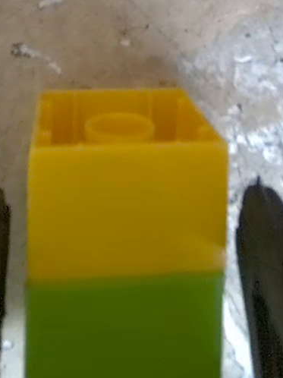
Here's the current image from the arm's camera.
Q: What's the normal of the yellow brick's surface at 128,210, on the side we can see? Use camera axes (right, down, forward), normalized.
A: x=0.15, y=0.36, z=-0.92
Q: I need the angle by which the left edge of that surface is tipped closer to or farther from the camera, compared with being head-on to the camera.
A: closer to the camera by 8 degrees
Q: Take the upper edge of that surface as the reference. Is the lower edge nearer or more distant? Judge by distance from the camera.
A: more distant
